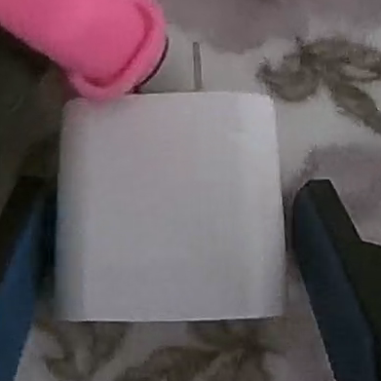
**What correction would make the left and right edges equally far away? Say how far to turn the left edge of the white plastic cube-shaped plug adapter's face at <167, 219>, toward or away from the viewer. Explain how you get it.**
Normal (right, down, forward): x=0.01, y=-0.11, z=-0.99
Result: Turn it toward the viewer by 2 degrees

